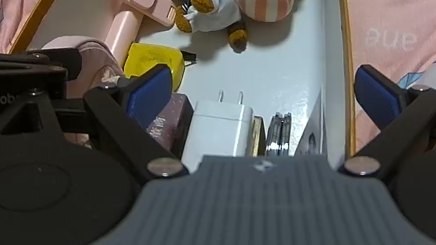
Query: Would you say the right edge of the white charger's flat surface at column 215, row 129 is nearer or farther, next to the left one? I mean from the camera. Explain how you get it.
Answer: Normal (right, down, forward): [-0.18, -0.36, -0.92]
Result: Nearer.
